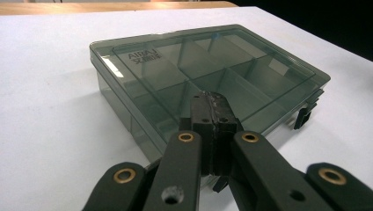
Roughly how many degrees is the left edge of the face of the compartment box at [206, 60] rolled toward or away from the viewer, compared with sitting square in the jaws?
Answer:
toward the viewer by 12 deg
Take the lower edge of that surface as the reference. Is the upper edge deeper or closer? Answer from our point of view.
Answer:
deeper
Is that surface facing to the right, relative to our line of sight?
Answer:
yes
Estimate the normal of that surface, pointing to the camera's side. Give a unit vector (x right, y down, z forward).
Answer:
x=0.21, y=-0.73, z=-0.65
